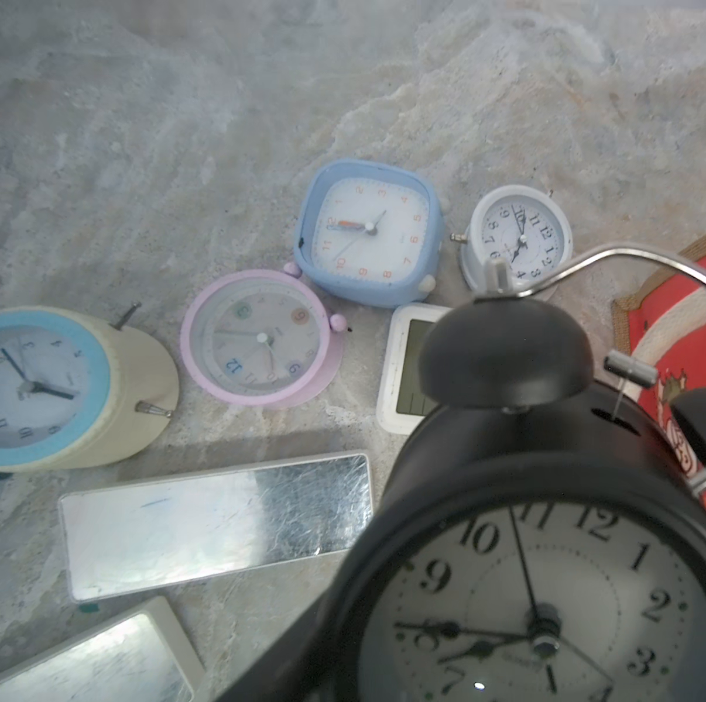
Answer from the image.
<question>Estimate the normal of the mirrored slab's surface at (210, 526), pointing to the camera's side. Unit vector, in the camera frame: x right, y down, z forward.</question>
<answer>(-0.18, -0.04, -0.98)</answer>
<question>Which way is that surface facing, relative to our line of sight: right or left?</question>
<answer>left</answer>
